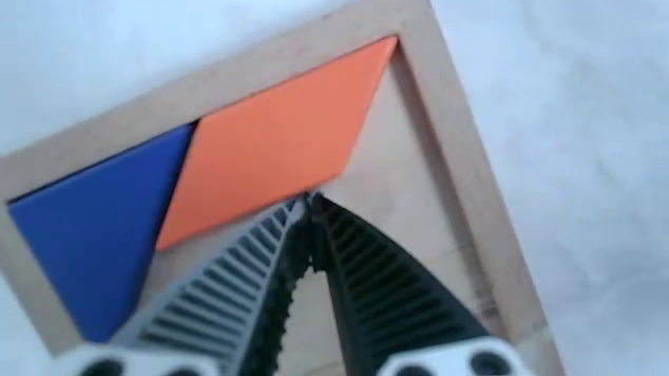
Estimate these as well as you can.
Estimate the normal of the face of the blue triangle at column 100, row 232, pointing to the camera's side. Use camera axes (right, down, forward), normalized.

[-0.01, 0.31, -0.95]

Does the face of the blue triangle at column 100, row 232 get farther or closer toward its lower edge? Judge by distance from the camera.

Farther

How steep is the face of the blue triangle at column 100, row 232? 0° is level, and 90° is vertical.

2 deg

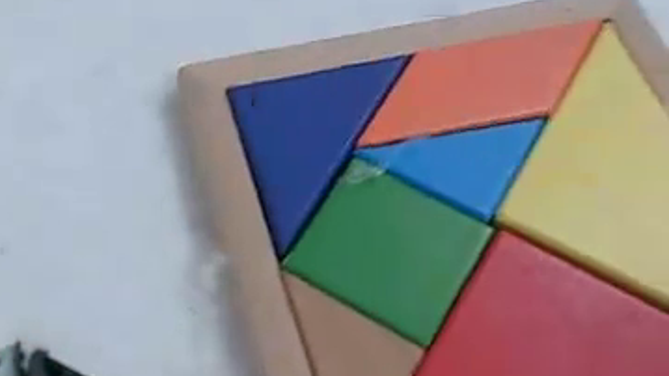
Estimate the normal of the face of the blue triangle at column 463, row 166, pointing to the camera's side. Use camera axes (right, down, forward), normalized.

[0.14, -0.53, -0.84]

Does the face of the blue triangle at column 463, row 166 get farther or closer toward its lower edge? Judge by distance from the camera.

Closer

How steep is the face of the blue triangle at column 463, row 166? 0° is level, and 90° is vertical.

2 deg

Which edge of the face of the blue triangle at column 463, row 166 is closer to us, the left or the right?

The left edge

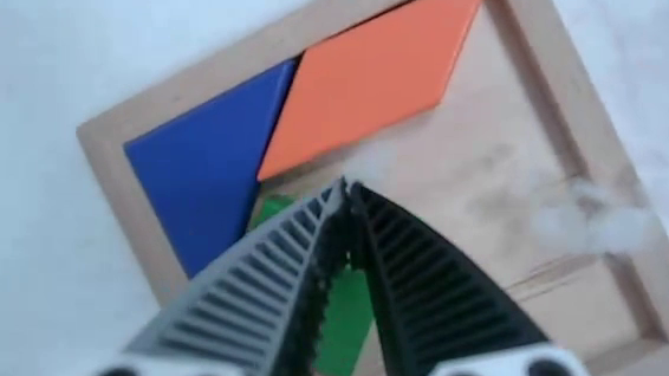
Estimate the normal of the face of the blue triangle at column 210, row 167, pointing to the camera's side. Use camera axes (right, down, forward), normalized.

[-0.19, 0.19, -0.96]

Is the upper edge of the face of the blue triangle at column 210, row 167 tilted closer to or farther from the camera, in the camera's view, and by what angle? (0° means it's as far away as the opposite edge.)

Closer to the camera by 9 deg

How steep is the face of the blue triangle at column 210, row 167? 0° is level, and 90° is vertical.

3 deg

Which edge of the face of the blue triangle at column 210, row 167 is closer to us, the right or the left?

The right edge

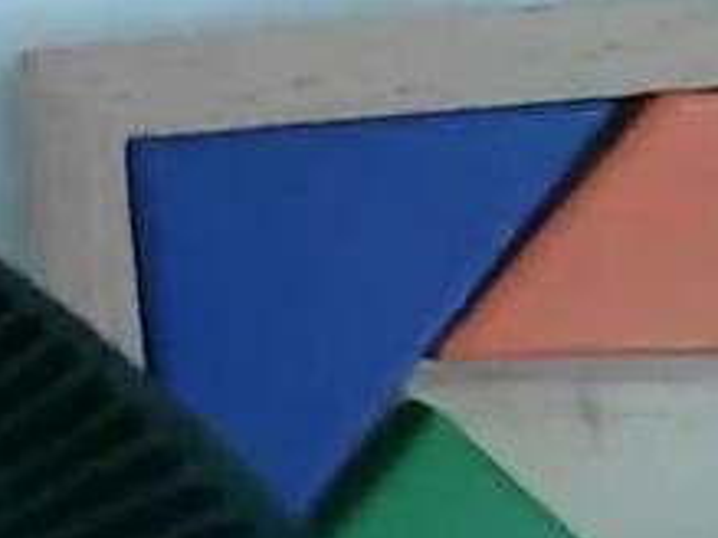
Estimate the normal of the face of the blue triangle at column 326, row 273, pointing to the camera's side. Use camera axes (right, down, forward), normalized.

[0.22, 0.08, -0.97]

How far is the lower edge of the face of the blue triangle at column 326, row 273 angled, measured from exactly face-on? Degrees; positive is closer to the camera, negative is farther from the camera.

-5

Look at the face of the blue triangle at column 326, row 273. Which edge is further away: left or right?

The right edge

